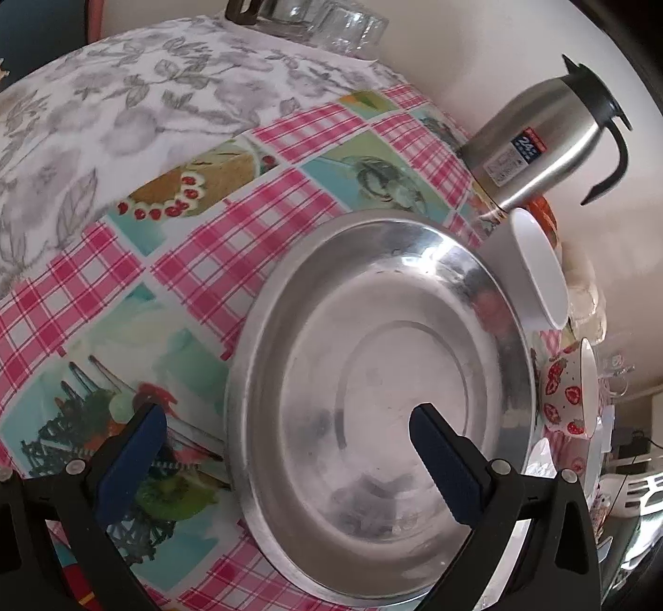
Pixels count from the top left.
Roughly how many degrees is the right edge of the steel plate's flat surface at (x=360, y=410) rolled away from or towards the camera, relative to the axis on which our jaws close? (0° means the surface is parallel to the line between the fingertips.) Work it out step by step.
Normal (right, down, forward): (0.44, -0.32, -0.84)
Line between the fingertips: (0.99, 0.01, 0.17)
Result: Away by 17 deg.

